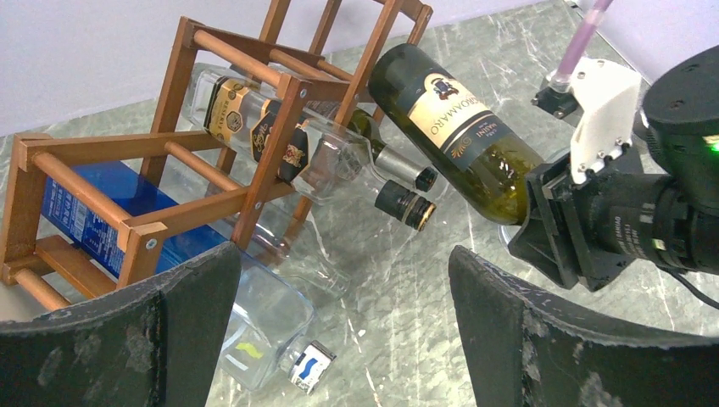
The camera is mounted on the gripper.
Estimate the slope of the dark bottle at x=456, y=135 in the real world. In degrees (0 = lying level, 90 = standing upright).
4 degrees
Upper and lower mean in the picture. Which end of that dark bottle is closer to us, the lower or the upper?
the lower end
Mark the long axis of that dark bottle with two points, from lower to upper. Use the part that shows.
x=530, y=216 and x=383, y=56
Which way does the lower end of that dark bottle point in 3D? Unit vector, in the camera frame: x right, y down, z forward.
(0.57, 0.76, -0.31)
